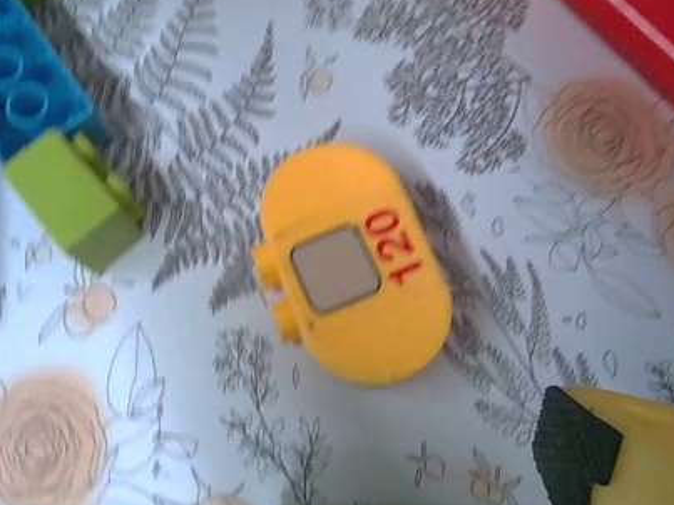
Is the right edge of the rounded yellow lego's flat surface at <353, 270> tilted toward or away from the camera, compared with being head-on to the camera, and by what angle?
5° away

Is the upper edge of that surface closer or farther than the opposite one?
Farther

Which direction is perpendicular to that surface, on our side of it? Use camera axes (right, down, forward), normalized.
x=0.06, y=-0.22, z=-0.97

